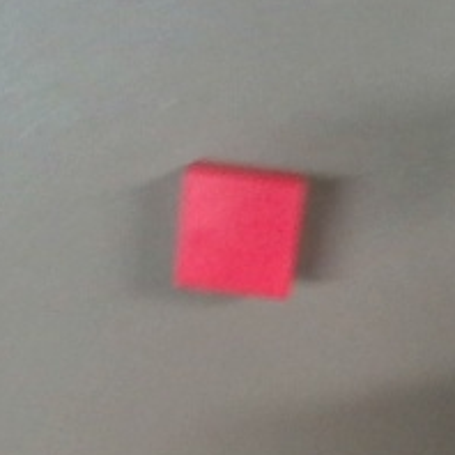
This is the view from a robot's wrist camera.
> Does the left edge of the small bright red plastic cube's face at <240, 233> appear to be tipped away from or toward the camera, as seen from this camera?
Away from the camera.
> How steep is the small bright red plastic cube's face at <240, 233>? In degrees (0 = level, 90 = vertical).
6 degrees.
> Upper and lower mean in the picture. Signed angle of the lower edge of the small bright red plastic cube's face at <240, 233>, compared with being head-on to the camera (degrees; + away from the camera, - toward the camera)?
7
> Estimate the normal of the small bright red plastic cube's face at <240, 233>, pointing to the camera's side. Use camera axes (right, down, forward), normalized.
(-0.19, 0.11, -0.98)
